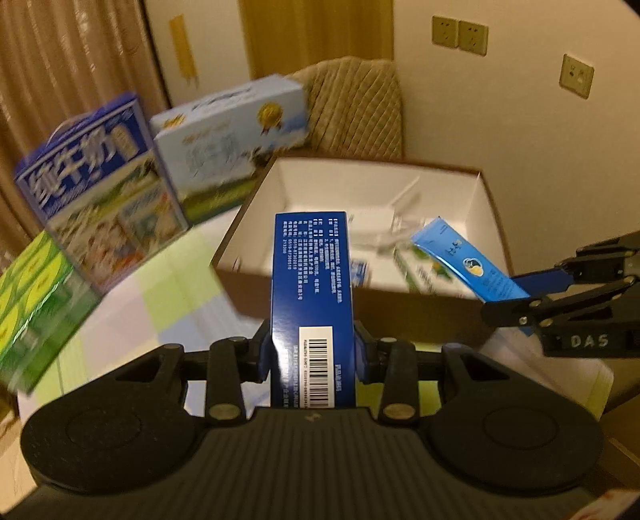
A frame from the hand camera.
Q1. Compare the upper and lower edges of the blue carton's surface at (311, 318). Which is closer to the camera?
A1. Lower.

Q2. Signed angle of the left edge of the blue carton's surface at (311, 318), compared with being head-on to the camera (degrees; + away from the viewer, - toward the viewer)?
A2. 1

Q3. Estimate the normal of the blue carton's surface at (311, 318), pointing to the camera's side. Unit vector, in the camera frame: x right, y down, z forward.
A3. (0.01, -0.39, -0.92)

